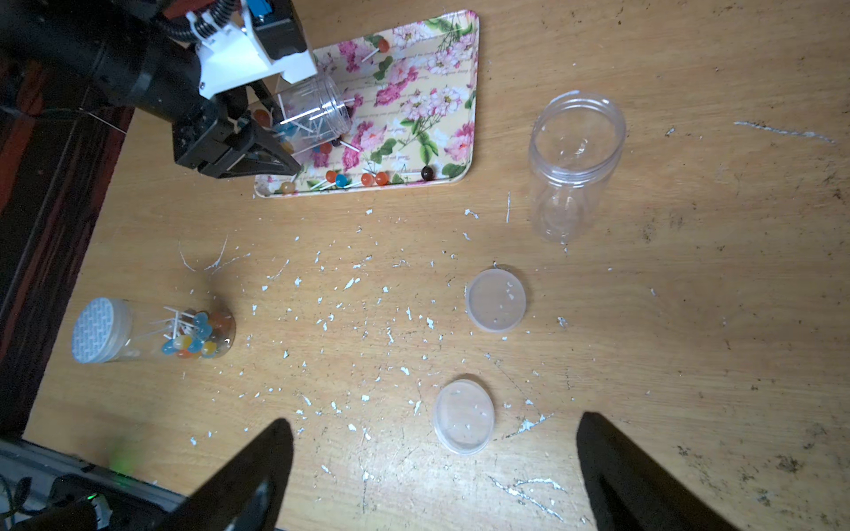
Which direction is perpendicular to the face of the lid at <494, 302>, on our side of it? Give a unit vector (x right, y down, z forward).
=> x=-0.43, y=-0.18, z=-0.89
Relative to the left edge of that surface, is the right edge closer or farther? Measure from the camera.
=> closer
